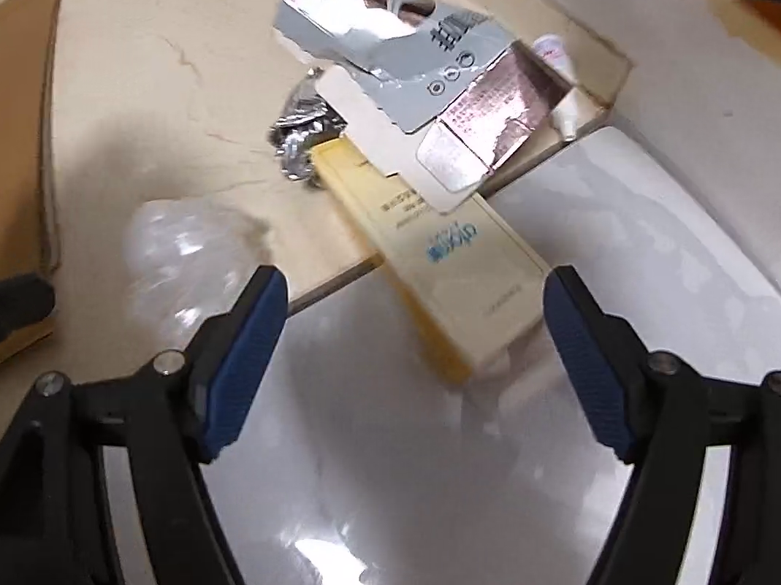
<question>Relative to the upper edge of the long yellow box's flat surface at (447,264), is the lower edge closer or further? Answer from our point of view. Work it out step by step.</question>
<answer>Normal (right, down, forward): x=-0.04, y=-0.25, z=-0.97
Result: Closer</answer>
